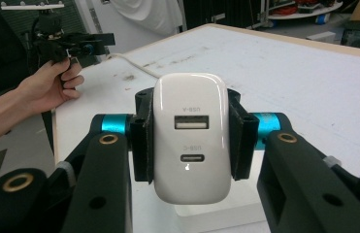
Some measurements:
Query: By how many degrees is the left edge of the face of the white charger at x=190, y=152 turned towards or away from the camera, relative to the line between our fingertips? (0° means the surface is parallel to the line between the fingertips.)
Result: 4° away
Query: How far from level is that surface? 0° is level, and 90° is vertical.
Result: 53°
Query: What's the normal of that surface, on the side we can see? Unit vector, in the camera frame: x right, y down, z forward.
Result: x=-0.01, y=-0.01, z=-1.00
